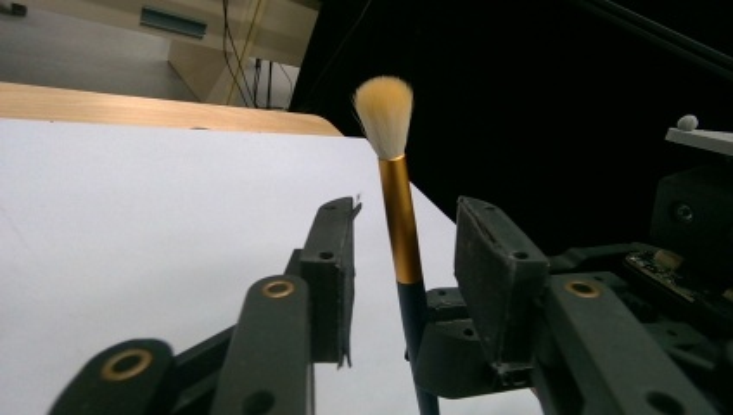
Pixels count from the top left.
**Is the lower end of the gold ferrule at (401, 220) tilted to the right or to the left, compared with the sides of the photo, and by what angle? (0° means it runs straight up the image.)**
right by 10 degrees

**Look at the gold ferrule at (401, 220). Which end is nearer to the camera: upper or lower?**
upper

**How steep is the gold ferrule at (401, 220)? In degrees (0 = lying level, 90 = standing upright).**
50 degrees

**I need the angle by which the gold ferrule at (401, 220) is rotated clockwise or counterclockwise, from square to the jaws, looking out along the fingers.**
CCW by 11 degrees

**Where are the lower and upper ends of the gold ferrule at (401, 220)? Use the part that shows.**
(412, 283) and (390, 158)

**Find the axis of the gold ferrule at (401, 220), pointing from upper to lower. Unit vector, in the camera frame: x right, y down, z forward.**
[0.19, 0.94, 0.28]

